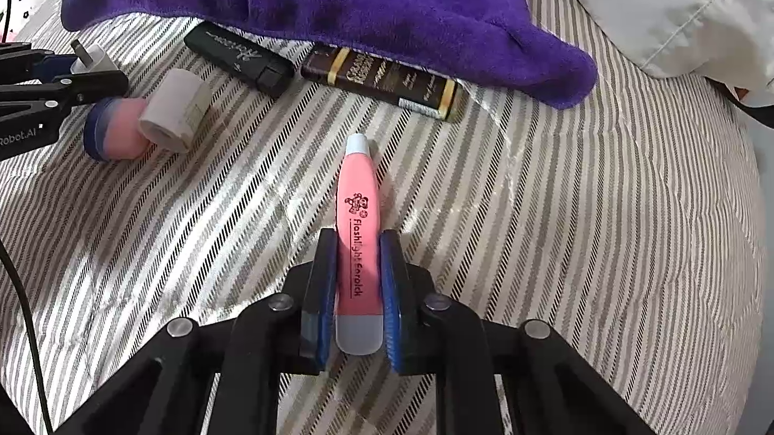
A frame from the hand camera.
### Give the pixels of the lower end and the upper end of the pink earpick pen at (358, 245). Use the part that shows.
(359, 355) and (357, 133)

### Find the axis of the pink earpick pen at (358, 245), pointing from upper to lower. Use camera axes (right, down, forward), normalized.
[0.05, 0.94, -0.34]

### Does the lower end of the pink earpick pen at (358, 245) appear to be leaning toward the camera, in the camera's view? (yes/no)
Yes.

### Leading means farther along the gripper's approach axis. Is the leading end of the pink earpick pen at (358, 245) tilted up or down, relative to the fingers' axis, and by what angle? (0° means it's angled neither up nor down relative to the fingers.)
Up by 44°.

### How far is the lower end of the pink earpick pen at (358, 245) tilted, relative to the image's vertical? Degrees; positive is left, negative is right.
-1

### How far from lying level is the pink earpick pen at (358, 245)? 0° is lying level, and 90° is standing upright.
4°.

